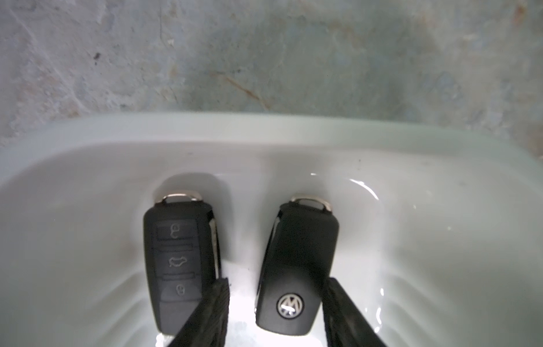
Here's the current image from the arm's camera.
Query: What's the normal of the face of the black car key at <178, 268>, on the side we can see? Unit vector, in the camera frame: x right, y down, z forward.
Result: (0.04, 0.08, -1.00)
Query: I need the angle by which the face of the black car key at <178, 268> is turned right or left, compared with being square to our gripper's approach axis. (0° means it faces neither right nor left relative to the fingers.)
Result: 3 degrees right
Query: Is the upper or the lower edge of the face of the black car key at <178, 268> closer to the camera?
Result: upper
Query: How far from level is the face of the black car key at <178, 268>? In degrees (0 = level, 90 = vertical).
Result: 2 degrees
